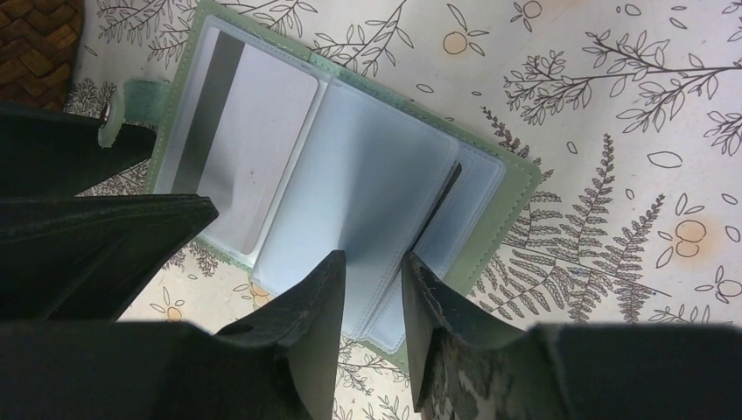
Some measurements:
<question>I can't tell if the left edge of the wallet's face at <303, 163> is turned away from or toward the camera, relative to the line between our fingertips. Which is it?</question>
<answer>away from the camera</answer>
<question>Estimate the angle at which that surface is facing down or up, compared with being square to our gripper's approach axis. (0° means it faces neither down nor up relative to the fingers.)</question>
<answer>up by 40 deg</answer>
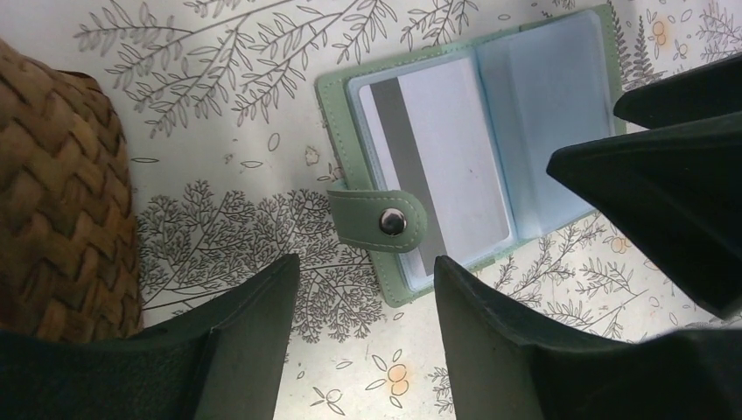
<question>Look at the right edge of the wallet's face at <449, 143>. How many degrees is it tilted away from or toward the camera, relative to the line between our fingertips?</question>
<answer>away from the camera by 16 deg</answer>
